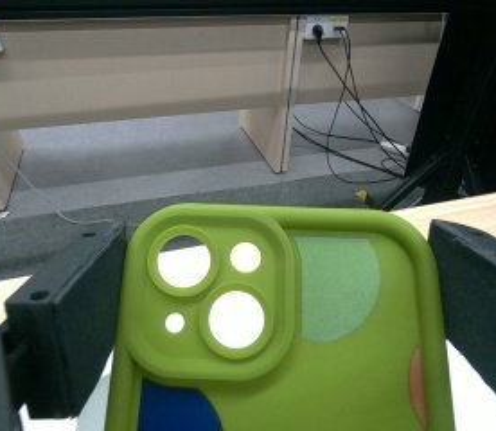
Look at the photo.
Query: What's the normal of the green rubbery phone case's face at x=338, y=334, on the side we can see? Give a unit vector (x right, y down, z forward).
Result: (0.01, -0.18, -0.98)
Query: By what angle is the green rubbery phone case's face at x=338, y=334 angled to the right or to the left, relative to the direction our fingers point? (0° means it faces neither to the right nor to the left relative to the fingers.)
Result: 0°
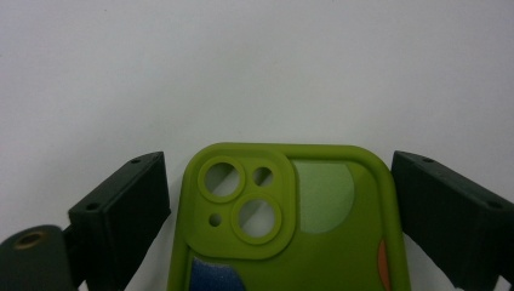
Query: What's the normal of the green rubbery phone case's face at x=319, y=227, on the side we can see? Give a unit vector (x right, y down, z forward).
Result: (-0.04, -0.30, -0.95)
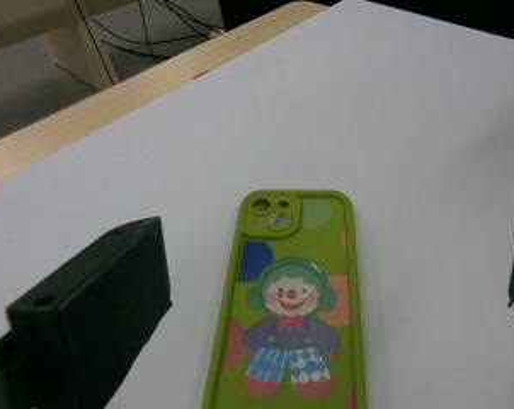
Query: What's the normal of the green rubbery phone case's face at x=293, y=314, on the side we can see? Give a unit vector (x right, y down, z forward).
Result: (-0.12, -0.66, -0.74)
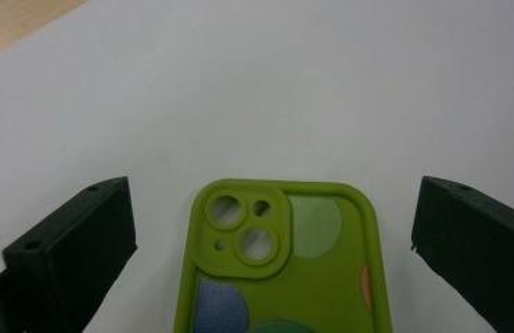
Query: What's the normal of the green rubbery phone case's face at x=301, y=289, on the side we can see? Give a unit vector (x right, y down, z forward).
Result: (0.00, -0.42, -0.91)
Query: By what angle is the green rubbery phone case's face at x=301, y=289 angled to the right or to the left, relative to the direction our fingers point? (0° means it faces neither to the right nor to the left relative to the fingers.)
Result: Left by 2°
